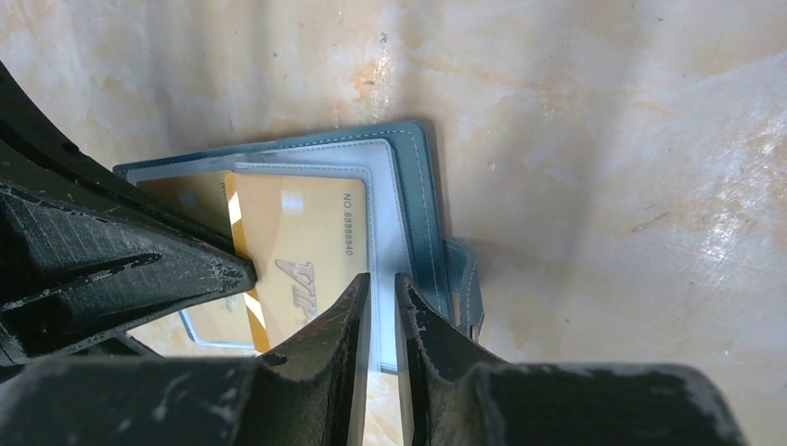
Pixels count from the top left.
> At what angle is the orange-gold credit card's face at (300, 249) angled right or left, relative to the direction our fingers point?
16 deg left
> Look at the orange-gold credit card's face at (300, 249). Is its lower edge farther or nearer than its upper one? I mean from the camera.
farther
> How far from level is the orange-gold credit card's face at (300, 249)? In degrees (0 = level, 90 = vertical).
14 deg
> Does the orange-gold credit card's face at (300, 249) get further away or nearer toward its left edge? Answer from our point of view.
further away
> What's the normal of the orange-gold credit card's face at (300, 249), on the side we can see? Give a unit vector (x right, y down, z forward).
x=-0.24, y=0.35, z=-0.90
